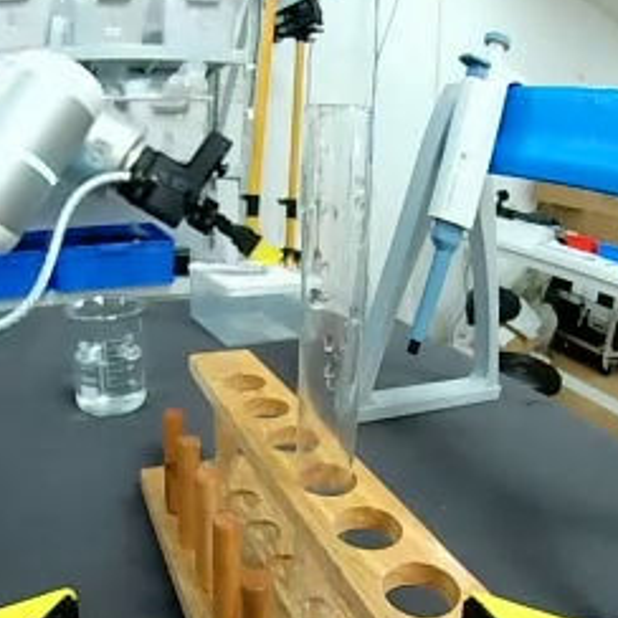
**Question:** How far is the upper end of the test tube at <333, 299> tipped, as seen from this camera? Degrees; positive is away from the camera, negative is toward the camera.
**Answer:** -16

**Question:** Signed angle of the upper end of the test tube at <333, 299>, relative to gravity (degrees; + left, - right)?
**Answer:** 2

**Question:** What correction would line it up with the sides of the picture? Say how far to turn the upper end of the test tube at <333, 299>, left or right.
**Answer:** Turn it 2° left.

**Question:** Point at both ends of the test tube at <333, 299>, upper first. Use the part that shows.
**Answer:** <339, 104> and <322, 494>

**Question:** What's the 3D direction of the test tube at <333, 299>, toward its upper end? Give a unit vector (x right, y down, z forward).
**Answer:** x=0.03, y=-0.97, z=-0.26

